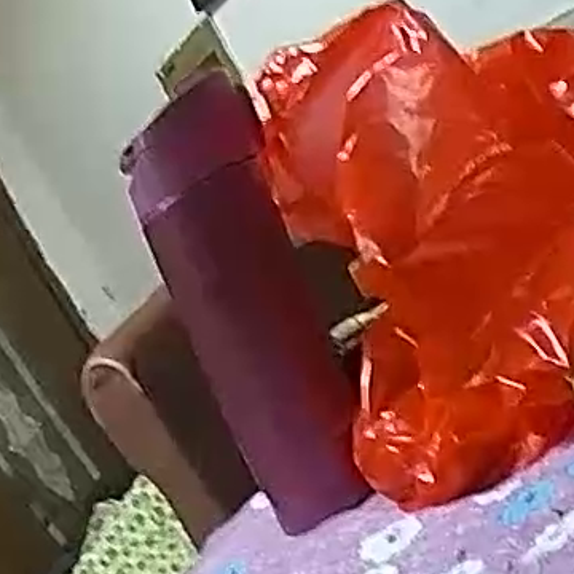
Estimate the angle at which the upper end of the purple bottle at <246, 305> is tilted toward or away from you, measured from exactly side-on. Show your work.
Ends: upper <169, 95>; lower <341, 512>
Axis, lower to upper (right, down, forward): [-0.43, -0.90, 0.02]
Result: 1° away from me
